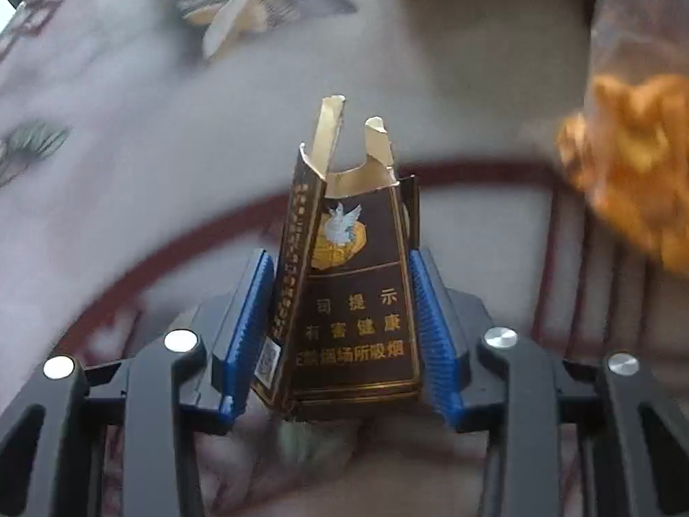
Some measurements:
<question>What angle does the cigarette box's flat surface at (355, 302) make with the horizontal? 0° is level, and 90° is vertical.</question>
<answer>13°.</answer>
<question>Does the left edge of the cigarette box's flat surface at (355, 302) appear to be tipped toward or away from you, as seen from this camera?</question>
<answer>Away from me.</answer>
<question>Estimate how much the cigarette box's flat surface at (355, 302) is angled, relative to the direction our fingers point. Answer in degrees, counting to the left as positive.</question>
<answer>13</answer>
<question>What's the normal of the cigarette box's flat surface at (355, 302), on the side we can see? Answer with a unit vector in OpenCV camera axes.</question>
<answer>x=-0.19, y=0.00, z=-0.98</answer>
